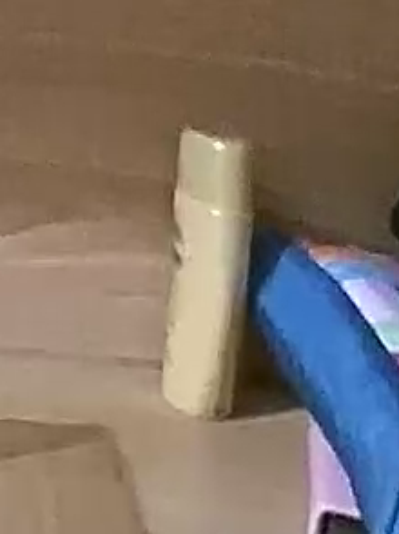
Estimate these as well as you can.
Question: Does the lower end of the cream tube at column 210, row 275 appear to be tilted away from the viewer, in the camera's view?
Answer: Yep

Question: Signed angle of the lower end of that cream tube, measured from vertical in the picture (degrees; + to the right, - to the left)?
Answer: -4

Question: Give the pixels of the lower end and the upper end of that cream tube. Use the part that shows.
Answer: column 196, row 417 and column 218, row 134

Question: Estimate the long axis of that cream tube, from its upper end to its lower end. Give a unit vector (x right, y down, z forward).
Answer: [-0.12, 0.95, 0.28]

